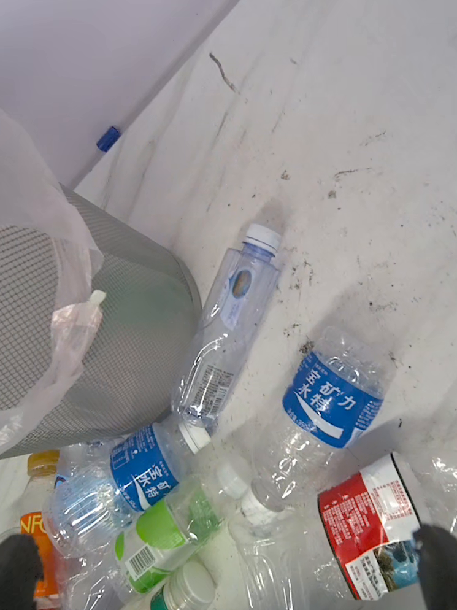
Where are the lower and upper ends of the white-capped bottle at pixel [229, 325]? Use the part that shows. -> [190, 424] and [268, 227]
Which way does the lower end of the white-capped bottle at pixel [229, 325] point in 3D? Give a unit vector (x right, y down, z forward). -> x=-0.39, y=0.92, z=-0.02
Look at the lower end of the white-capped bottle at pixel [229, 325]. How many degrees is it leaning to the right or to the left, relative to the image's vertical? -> 22 degrees left
